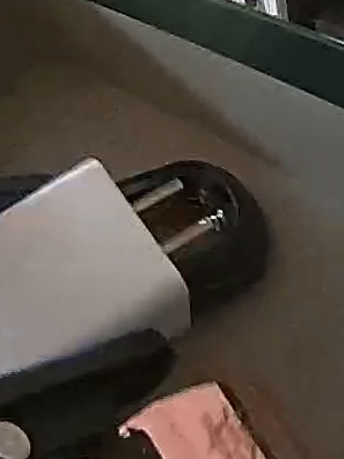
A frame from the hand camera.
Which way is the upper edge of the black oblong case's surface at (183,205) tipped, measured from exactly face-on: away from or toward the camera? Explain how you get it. Normal (right, down, forward): [-0.03, -0.60, -0.80]
Result: Away from the camera.
